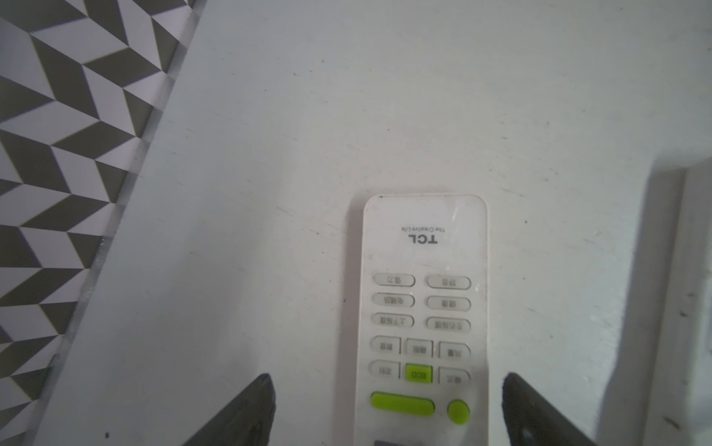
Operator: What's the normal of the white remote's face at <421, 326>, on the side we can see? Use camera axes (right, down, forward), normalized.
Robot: x=-0.31, y=-0.18, z=-0.93
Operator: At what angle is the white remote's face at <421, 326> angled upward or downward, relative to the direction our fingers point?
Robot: 34 degrees upward
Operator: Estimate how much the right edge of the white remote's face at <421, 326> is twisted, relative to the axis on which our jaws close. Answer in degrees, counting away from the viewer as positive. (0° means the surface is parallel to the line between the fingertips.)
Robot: -13
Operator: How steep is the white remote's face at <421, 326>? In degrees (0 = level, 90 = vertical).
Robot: 0 degrees
